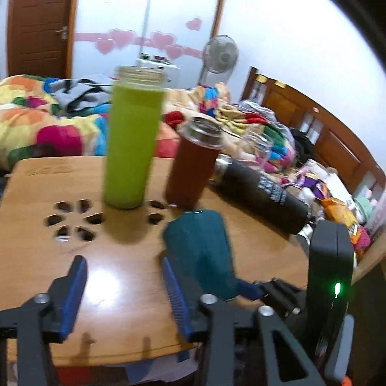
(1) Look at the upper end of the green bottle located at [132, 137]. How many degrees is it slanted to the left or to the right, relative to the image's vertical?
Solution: 7 deg to the right
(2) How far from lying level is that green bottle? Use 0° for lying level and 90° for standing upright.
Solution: 88 deg
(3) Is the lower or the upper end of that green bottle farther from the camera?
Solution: The lower end
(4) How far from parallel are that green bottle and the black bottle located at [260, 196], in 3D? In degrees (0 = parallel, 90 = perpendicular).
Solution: 87 deg
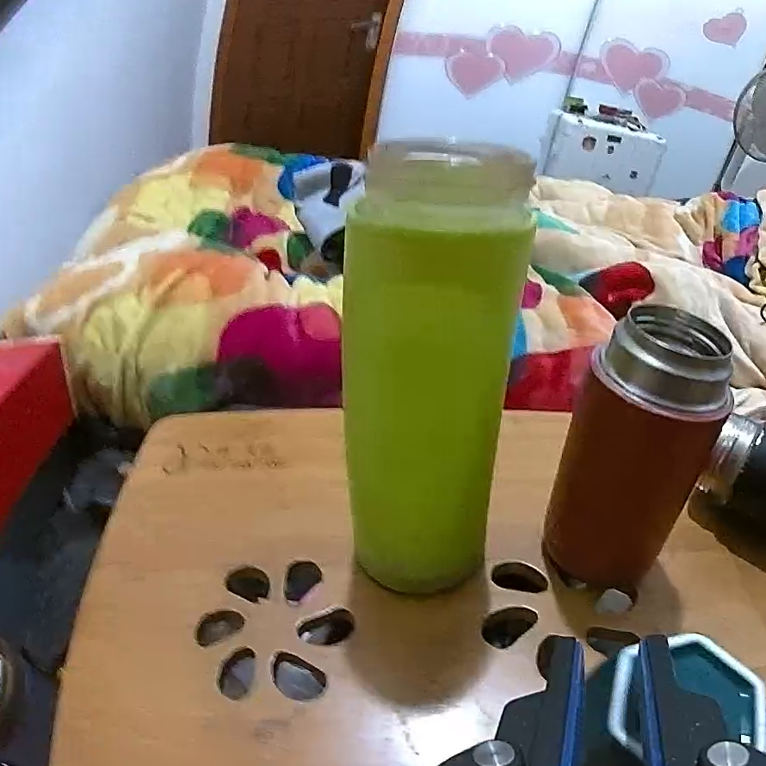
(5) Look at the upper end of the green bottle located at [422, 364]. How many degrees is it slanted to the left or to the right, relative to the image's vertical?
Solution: 5 deg to the right
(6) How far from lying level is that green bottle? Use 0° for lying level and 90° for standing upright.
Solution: 88 deg
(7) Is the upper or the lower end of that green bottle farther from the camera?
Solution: The lower end
